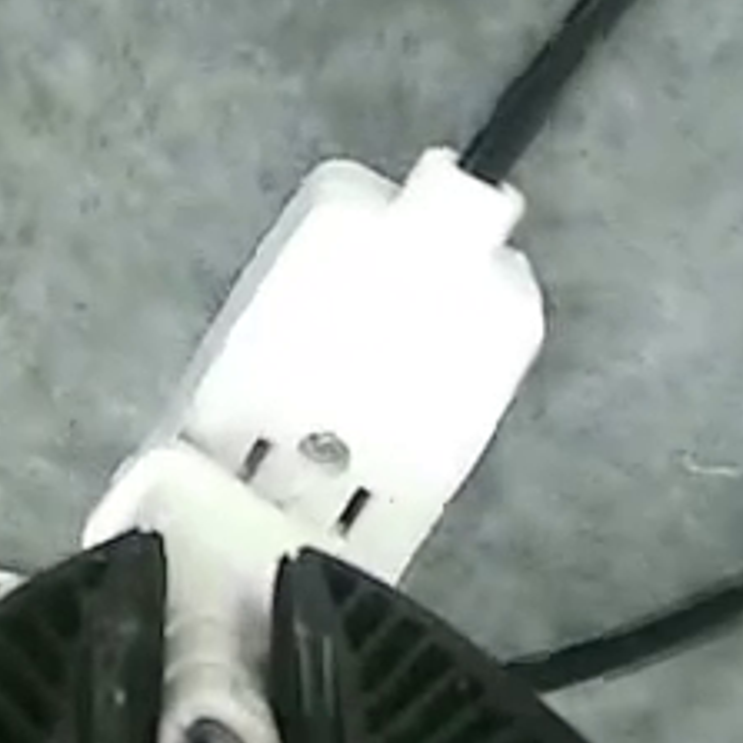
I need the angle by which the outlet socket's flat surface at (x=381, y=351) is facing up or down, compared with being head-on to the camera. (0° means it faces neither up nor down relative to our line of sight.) Down by 11 degrees
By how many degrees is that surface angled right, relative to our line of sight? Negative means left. 8
